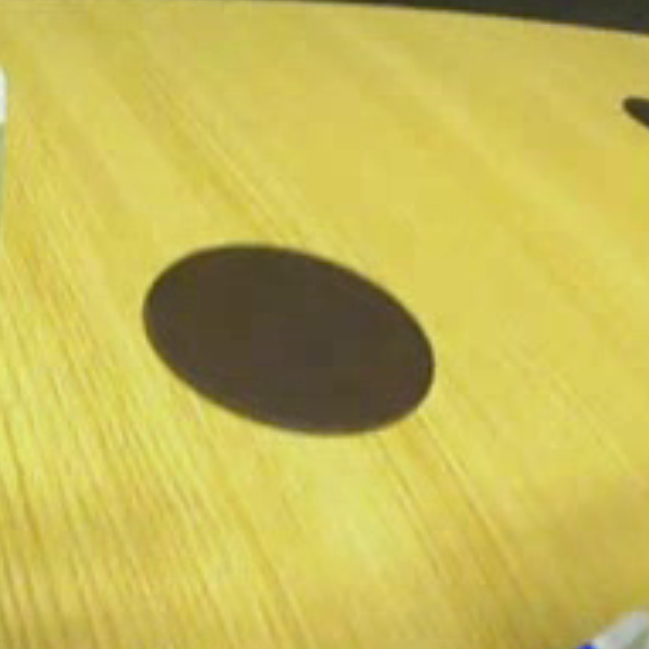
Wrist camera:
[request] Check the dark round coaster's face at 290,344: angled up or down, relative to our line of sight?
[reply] Up.
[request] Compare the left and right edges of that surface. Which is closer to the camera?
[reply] Left.
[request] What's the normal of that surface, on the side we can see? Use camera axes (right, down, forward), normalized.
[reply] (0.28, -0.74, -0.61)
